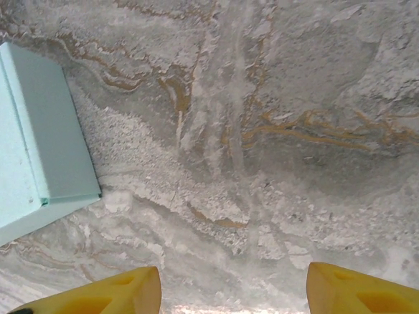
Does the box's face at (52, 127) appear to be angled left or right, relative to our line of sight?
right
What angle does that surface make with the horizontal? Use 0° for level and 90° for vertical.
85°
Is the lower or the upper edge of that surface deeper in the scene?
the upper edge
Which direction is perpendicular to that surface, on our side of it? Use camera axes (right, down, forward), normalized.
x=0.88, y=-0.35, z=-0.31
